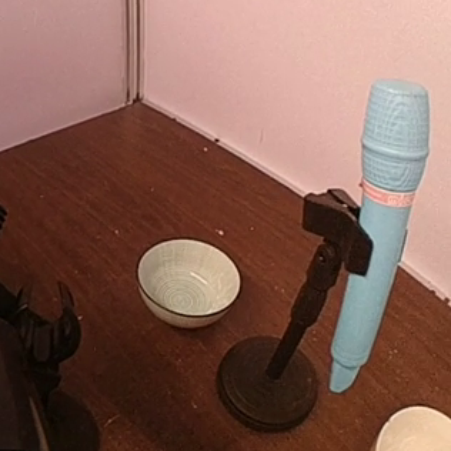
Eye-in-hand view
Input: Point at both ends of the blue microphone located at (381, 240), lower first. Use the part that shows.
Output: (339, 393) and (400, 81)
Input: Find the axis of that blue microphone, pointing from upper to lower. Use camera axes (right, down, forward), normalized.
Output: (-0.02, 0.88, 0.48)
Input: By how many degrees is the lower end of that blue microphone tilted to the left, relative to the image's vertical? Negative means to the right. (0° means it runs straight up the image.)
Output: 11
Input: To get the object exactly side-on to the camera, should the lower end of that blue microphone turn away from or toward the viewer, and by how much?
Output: turn it 31 deg toward the viewer
